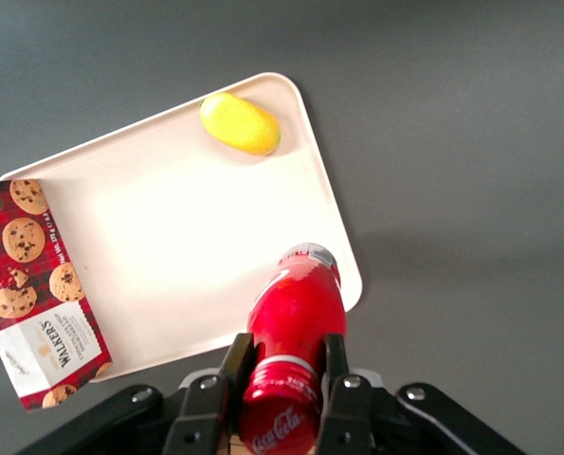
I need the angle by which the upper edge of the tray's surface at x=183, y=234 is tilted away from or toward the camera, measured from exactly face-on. 10° toward
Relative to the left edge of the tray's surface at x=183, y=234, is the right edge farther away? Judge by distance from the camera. No
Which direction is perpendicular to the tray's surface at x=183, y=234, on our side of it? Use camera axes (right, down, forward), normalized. (-0.16, 0.15, -0.98)
